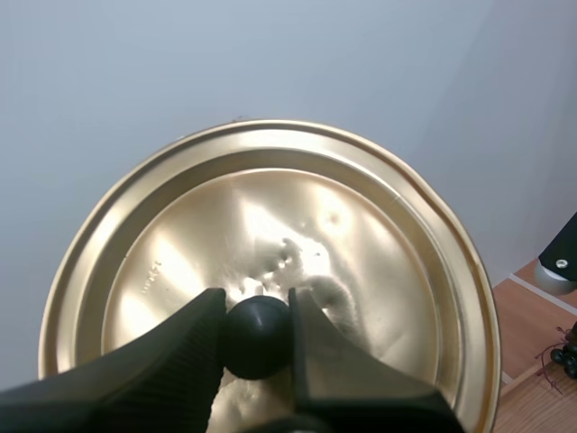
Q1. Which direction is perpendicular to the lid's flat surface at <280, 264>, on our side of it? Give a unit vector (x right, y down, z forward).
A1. (-0.07, -0.20, -0.98)

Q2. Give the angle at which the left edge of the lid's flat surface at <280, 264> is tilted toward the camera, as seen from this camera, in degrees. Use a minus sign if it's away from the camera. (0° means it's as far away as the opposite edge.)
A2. -5

